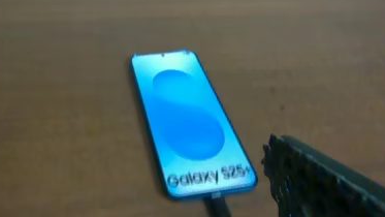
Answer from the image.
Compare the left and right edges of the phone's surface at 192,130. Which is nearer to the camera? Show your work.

Normal (right, down, forward): x=0.18, y=-0.62, z=-0.76
Result: the left edge

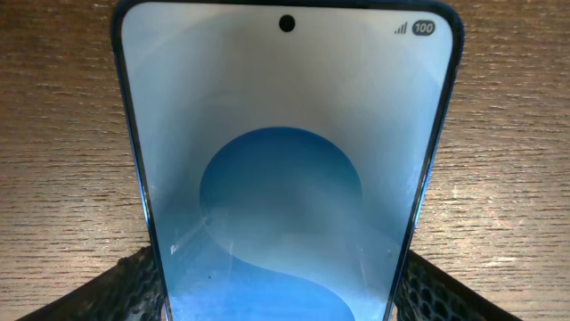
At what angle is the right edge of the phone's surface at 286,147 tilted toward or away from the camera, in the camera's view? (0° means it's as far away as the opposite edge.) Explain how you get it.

Normal (right, down, forward): x=-0.01, y=0.38, z=-0.92
Result: 0°

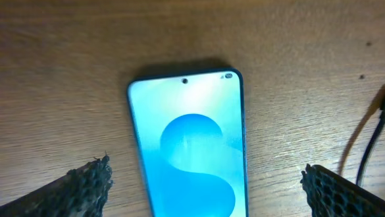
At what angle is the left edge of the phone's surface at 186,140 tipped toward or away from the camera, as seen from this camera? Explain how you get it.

Normal (right, down, forward): x=0.05, y=0.31, z=-0.95
Result: toward the camera by 2°

